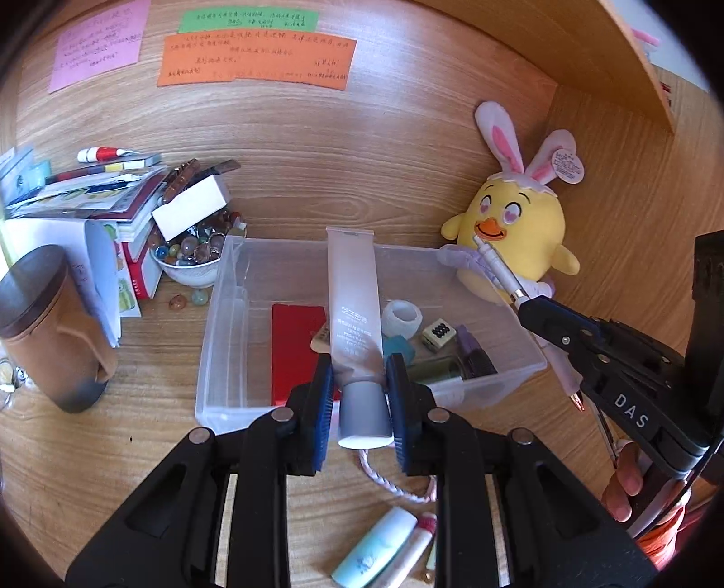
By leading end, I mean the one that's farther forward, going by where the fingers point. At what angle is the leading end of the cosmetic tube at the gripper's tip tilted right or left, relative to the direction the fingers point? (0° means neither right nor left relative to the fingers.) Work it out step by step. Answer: Ends: upper x=349, y=226; lower x=366, y=449
Axis, lower to upper (right, down, forward): x=-0.07, y=-0.74, z=0.67
Fingers: x=-0.01, y=-0.27, z=0.96
Result: 4° left
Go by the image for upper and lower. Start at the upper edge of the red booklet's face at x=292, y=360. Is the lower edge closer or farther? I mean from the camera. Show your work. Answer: Normal (right, down, forward): x=0.13, y=-0.89, z=-0.44
Result: closer
